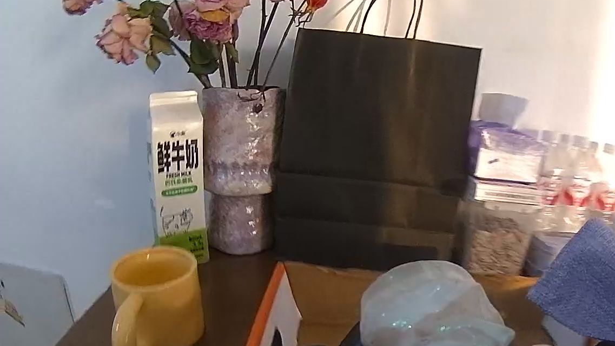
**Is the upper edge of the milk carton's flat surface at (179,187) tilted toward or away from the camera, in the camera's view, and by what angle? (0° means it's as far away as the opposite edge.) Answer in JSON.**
{"direction": "toward", "degrees": 13}

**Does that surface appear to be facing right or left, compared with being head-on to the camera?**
Right

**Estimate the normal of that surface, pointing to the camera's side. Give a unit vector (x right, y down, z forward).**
(0.49, 0.20, -0.85)

